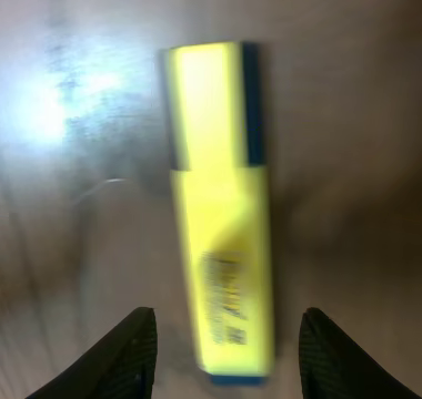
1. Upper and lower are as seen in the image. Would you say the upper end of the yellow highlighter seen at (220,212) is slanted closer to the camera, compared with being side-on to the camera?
yes
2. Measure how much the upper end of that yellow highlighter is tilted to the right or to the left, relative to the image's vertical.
left by 5 deg
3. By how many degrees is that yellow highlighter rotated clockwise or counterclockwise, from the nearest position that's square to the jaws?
CCW by 5 deg
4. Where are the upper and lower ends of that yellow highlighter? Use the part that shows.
(206,43) and (235,385)
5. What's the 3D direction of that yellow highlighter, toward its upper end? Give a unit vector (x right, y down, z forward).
x=-0.09, y=-0.94, z=-0.34
